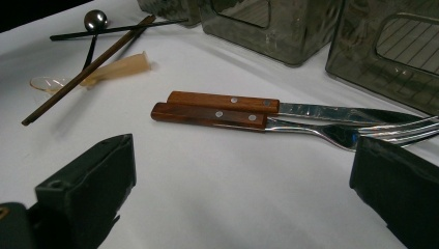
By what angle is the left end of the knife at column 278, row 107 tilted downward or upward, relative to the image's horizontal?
up by 6 degrees
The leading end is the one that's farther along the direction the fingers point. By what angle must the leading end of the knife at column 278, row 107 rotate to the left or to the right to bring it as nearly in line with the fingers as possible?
turn it right by 74 degrees
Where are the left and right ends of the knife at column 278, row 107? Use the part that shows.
column 167, row 96 and column 420, row 123
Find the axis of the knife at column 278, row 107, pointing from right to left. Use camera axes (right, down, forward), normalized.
[-0.96, -0.13, 0.24]
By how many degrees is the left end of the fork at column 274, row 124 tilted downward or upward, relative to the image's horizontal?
up by 7 degrees
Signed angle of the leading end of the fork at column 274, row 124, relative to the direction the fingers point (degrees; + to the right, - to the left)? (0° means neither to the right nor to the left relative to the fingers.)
-74
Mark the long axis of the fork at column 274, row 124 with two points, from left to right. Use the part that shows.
column 151, row 109 and column 437, row 143
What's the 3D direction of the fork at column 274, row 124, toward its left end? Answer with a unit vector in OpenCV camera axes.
[-0.96, -0.12, 0.24]
